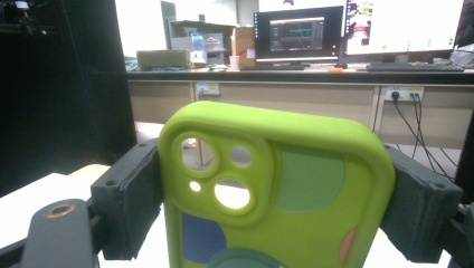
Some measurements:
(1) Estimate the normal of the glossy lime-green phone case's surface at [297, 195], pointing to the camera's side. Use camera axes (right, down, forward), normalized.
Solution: [-0.18, 0.28, -0.94]
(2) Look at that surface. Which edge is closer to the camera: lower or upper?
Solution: the upper edge
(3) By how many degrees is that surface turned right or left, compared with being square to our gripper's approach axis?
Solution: 11 degrees left
